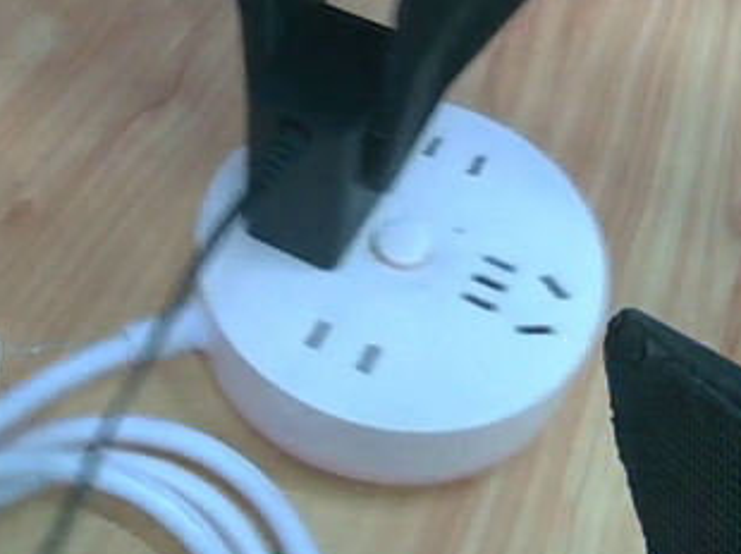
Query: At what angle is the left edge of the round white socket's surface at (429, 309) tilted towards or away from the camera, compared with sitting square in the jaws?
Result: 3 degrees towards the camera
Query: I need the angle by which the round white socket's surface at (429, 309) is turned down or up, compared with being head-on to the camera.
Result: 31 degrees up
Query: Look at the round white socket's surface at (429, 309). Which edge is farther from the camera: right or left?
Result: The right edge
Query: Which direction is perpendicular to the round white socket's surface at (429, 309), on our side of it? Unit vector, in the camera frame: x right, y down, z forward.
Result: [0.12, -0.54, -0.84]
